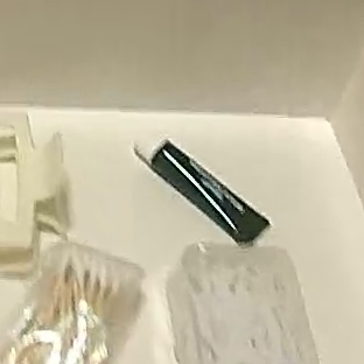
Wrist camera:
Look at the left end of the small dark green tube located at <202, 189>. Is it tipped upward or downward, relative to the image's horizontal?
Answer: Up.
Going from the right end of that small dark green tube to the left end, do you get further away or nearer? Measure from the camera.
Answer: Further away.
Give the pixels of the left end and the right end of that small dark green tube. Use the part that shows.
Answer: <143, 140> and <260, 239>
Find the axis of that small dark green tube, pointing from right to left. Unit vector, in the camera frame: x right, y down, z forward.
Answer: x=-0.76, y=-0.63, z=0.16
